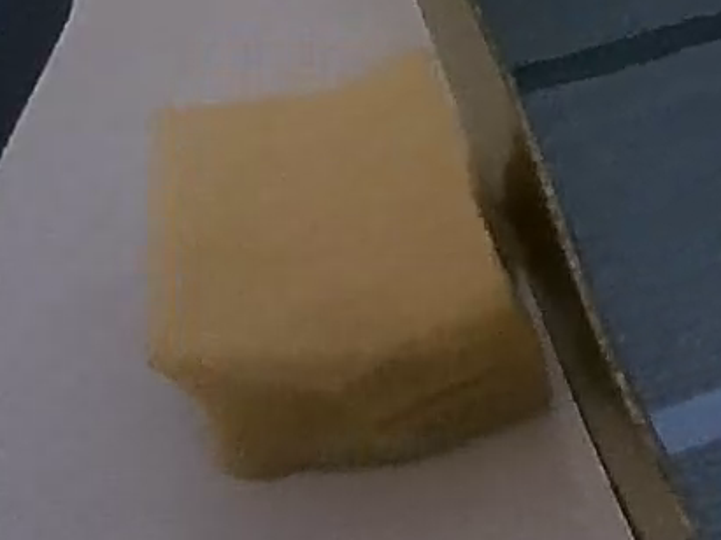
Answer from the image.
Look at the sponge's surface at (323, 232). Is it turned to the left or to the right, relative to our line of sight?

Left.

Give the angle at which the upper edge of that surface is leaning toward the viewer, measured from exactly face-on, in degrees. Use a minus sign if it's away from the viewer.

-39

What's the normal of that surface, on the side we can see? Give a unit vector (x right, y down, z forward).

x=-0.19, y=-0.59, z=-0.79

